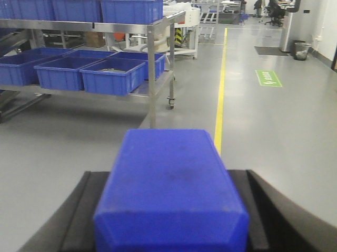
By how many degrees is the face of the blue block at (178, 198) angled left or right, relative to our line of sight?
1 deg left
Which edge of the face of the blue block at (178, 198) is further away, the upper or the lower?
upper
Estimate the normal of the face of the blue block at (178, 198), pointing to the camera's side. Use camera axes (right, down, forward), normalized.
x=-0.03, y=-0.90, z=-0.43
